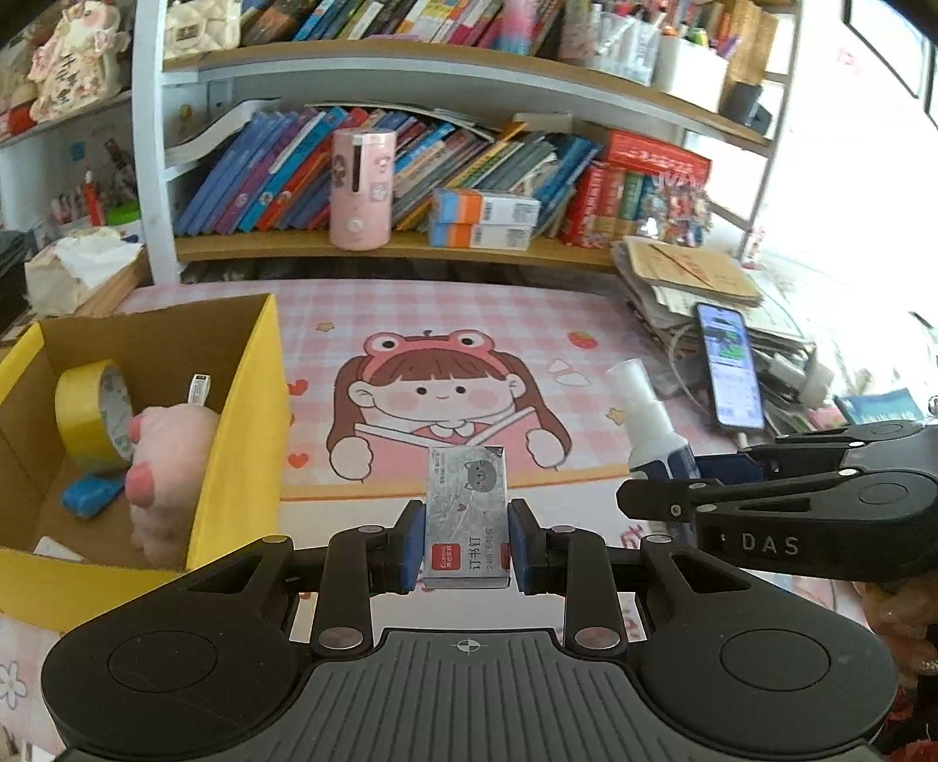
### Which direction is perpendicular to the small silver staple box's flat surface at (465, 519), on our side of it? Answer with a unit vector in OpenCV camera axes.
[-0.02, -0.64, -0.77]

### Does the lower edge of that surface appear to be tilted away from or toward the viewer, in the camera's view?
toward the viewer

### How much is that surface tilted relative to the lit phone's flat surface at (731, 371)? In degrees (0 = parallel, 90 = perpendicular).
15 degrees

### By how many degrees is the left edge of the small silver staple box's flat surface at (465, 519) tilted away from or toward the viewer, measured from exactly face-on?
1 degree away from the viewer

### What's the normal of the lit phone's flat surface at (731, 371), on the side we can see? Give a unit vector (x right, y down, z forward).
[0.06, -0.42, -0.90]

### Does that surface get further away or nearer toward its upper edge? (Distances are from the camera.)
further away

